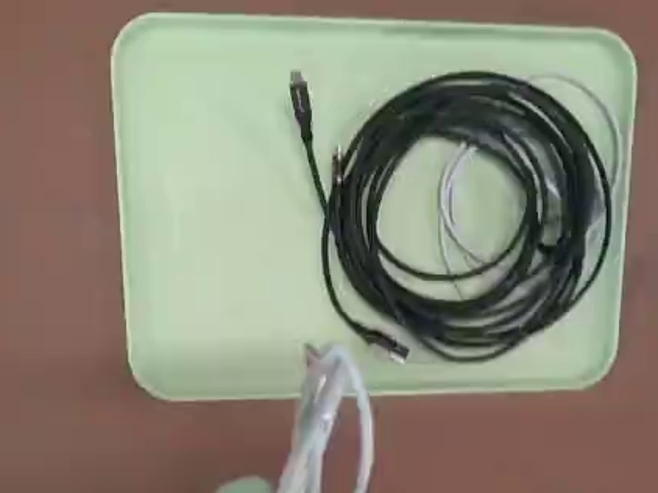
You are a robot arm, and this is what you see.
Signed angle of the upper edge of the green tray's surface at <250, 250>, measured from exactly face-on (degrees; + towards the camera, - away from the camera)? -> -3
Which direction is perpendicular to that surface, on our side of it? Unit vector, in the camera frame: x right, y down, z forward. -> [0.11, -0.05, -0.99]
